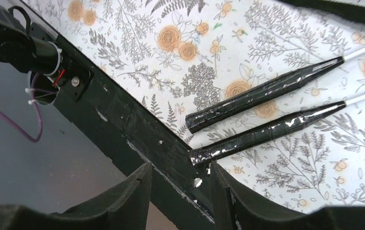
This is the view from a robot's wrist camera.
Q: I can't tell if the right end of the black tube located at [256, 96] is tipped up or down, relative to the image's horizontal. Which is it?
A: up
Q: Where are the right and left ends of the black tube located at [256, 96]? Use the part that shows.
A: [343, 59] and [187, 126]
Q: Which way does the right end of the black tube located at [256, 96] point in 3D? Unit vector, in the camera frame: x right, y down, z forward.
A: x=0.87, y=-0.39, z=-0.31
